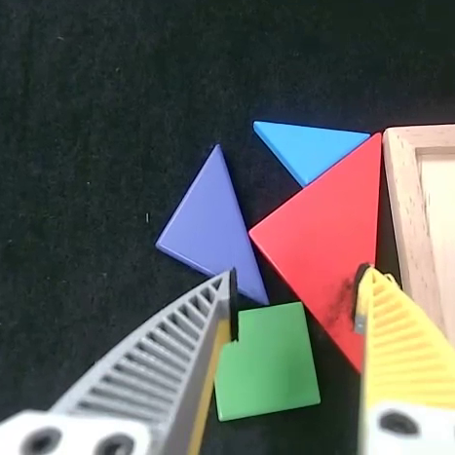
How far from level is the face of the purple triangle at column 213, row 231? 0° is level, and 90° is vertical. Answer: 1 degree
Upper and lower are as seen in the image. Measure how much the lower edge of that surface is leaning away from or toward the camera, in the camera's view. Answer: toward by 13 degrees
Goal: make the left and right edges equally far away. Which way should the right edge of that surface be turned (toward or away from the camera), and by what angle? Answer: turn it away from the camera by 4 degrees
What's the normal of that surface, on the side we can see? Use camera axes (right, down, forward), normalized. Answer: x=-0.05, y=-0.23, z=-0.97
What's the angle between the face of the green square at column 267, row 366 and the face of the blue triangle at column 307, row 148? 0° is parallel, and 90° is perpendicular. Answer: 2 degrees
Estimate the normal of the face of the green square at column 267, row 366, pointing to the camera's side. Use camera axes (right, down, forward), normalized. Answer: x=-0.05, y=-0.23, z=-0.97
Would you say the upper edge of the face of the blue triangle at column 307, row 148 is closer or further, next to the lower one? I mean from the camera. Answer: further
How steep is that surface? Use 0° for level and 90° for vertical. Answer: 2 degrees
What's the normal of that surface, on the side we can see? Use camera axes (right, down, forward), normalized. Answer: x=-0.05, y=-0.20, z=-0.98
